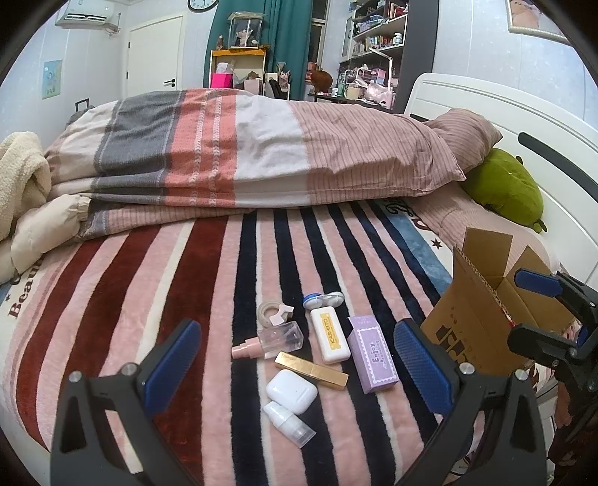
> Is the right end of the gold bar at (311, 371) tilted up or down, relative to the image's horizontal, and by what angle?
Down by 21°
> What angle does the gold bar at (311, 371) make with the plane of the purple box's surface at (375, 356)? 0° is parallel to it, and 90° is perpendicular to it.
5°
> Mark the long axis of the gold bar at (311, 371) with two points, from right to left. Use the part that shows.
(347, 383) and (276, 356)
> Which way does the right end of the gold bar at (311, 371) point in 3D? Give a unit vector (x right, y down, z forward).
[0.92, 0.32, -0.22]
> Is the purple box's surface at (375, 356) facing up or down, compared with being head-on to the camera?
Up
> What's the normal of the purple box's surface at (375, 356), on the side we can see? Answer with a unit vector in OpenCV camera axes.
[0.05, -0.81, -0.58]
